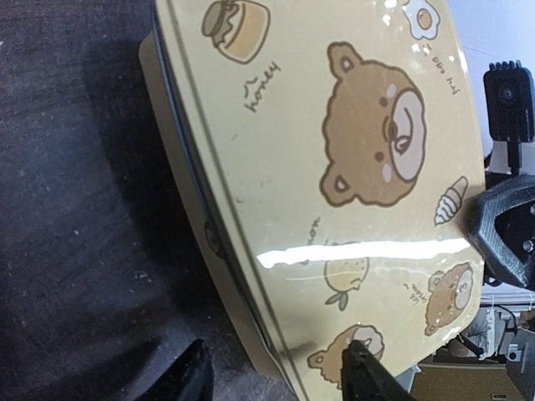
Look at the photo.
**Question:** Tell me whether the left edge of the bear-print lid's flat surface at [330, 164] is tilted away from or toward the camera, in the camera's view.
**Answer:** toward

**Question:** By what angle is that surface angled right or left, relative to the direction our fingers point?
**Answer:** 21° right

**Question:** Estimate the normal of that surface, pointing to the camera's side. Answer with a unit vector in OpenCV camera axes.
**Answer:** [0.32, 0.16, -0.94]

